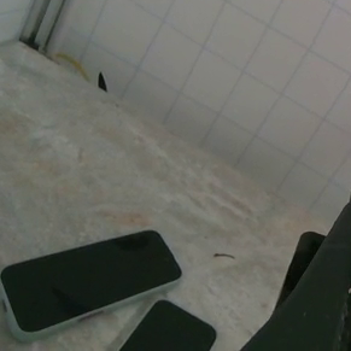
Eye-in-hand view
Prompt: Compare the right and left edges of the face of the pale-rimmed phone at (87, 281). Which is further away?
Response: the right edge

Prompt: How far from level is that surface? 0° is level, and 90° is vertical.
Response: 2°

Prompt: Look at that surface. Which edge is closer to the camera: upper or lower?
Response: the lower edge

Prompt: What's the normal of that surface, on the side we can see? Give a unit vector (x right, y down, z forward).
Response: [0.34, -0.70, -0.63]

